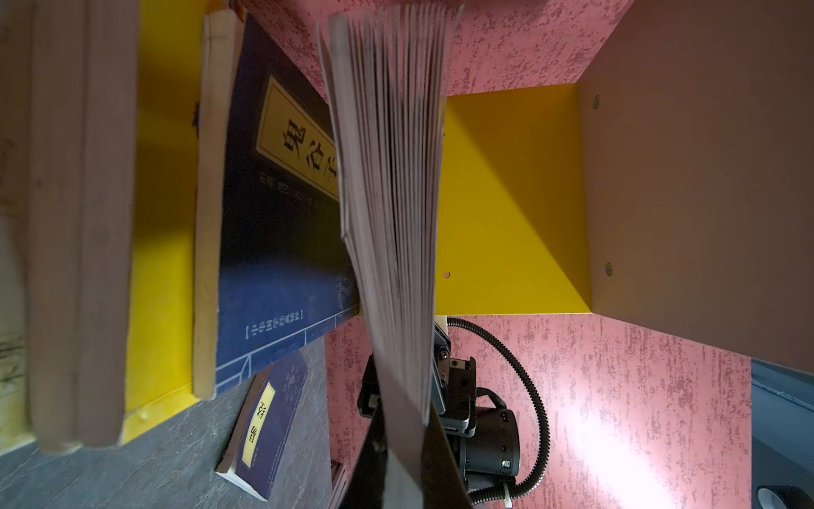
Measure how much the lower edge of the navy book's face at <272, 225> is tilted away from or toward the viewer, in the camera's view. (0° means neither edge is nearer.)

2 degrees away

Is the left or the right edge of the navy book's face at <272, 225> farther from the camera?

right

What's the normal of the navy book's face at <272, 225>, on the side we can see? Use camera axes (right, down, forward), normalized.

[0.98, 0.05, -0.18]

